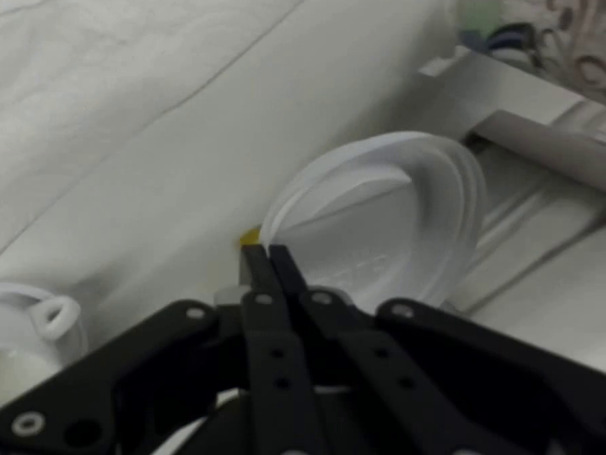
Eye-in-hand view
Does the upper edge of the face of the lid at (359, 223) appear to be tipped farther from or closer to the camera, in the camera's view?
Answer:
closer
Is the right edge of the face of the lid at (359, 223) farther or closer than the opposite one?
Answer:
farther
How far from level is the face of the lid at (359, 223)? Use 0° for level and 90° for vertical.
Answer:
3 degrees
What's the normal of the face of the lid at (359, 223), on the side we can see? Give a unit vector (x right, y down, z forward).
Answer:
[0.50, 0.48, -0.72]
